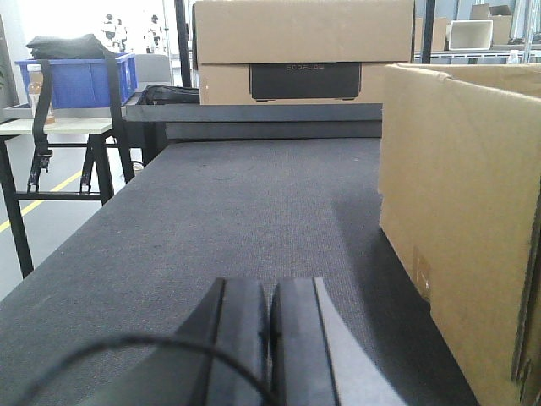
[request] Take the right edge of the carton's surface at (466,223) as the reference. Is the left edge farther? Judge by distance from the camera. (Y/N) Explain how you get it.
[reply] Normal (right, down, forward): (-1.00, 0.06, 0.04)
Result: Y
